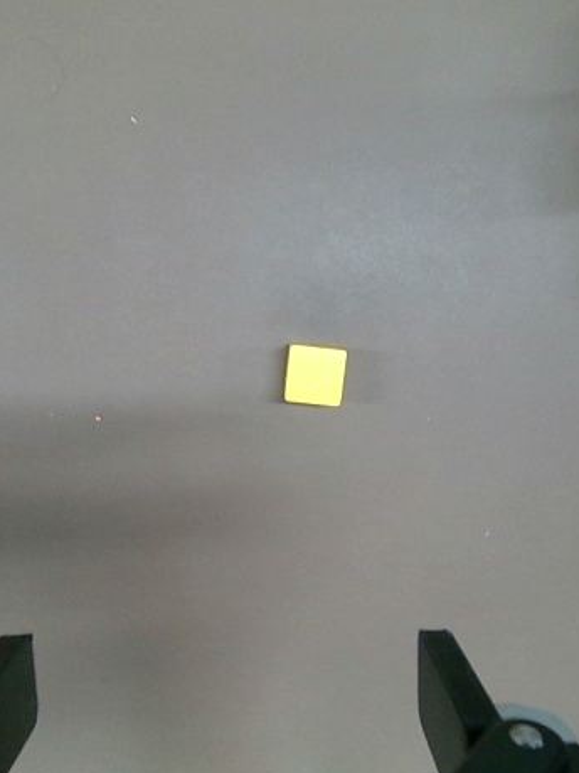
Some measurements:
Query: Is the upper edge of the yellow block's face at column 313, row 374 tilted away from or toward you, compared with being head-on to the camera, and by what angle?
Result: 5 degrees toward me
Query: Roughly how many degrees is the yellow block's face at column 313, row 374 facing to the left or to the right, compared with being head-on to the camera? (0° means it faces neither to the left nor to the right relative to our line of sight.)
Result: 0 degrees
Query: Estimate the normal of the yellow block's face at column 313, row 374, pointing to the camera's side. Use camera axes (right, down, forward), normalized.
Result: (-0.04, 0.10, -0.99)
